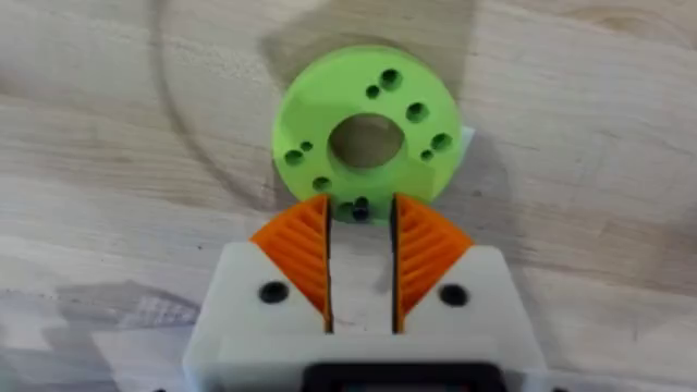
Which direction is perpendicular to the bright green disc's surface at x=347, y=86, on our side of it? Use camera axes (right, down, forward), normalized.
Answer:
[-0.03, 0.51, -0.86]
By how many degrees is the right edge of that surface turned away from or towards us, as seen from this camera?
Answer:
towards us by 2°
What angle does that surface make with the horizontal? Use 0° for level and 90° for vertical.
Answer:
1°
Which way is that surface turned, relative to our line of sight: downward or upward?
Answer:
downward
